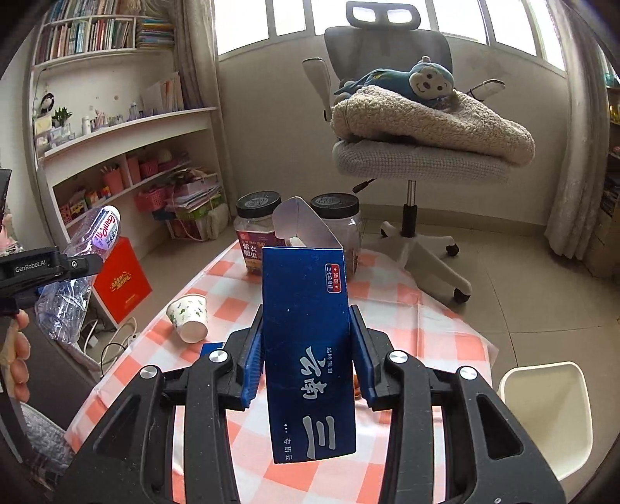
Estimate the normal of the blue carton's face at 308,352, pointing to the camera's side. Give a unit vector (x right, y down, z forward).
(0.14, -0.33, -0.93)

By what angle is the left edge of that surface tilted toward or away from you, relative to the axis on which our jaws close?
8 degrees toward

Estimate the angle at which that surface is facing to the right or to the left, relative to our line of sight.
8 degrees right

